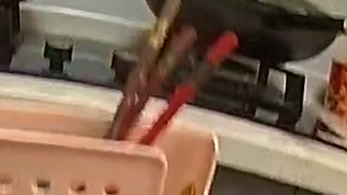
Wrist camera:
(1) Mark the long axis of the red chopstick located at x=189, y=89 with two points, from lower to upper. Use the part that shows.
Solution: x=144, y=147 and x=234, y=32
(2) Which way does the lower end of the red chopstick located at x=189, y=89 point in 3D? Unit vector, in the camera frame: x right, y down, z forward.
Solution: (-0.59, 0.80, -0.09)
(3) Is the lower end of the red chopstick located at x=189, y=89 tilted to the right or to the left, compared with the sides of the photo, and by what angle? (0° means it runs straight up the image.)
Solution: 38 degrees left.
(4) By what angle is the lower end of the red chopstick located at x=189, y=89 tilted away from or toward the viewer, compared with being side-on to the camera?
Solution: 7 degrees toward.
